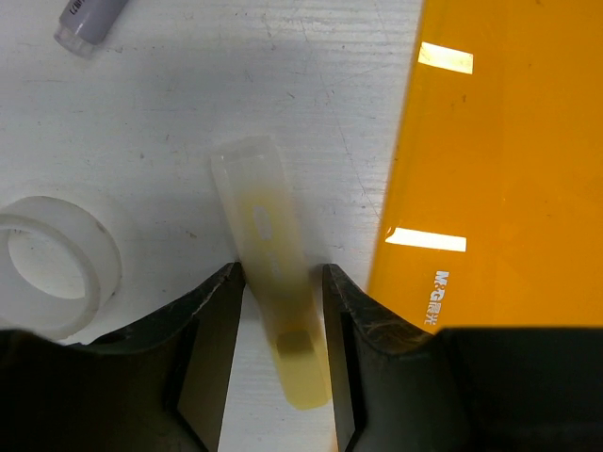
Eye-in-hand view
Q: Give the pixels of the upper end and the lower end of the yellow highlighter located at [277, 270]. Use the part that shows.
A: [241, 140] and [315, 408]
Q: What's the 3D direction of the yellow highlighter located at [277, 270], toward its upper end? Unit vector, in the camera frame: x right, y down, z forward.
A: x=-0.23, y=-0.94, z=-0.26
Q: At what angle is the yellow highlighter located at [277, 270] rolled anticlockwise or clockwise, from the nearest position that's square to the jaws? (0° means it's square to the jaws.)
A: 16° anticlockwise
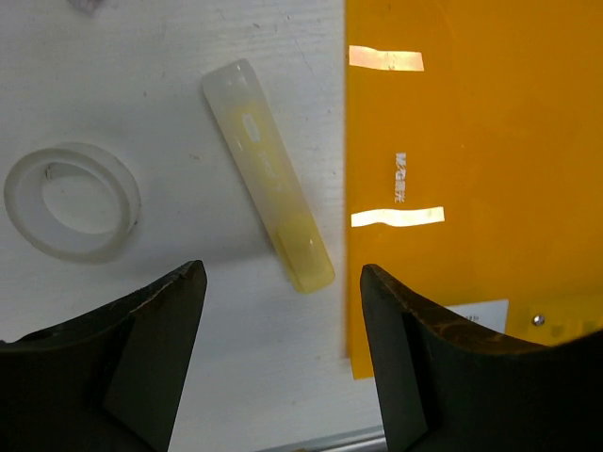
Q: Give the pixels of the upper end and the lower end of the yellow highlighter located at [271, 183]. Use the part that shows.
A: [221, 68] and [317, 290]
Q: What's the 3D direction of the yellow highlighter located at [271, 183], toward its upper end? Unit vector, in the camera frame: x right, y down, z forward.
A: x=-0.37, y=-0.88, z=-0.28
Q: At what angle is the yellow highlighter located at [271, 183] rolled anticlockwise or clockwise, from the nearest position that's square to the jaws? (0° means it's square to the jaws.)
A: 26° anticlockwise
